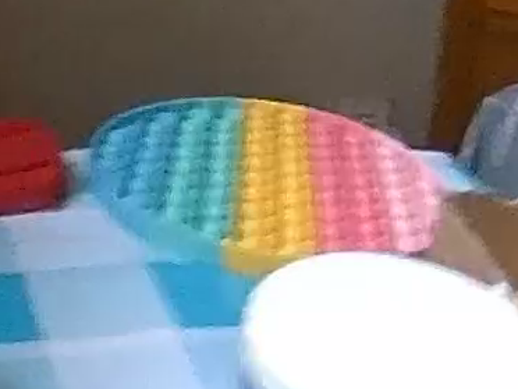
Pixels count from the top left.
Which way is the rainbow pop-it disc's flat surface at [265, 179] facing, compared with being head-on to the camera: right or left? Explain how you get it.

Normal (right, down, forward): [0.14, -0.89, -0.42]
Result: right

